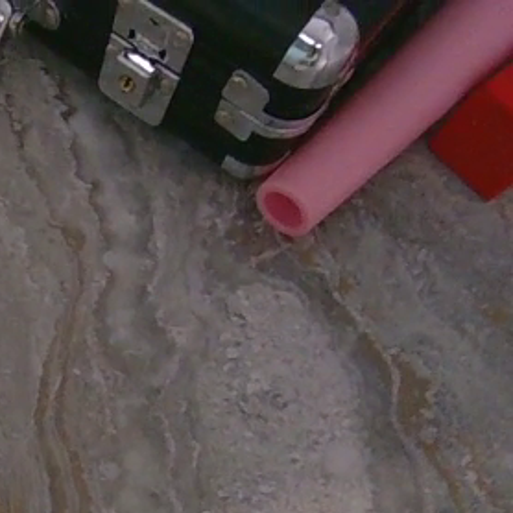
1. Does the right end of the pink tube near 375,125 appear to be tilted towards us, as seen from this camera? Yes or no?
No
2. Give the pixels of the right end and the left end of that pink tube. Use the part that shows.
511,0 and 270,222
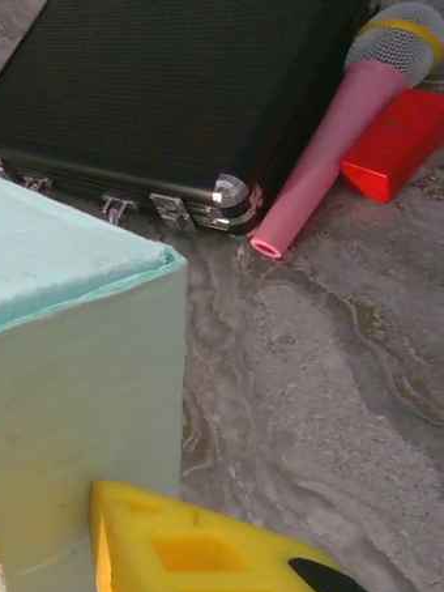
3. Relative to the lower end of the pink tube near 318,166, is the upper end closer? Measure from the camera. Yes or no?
No
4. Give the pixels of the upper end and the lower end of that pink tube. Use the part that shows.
383,63 and 264,253
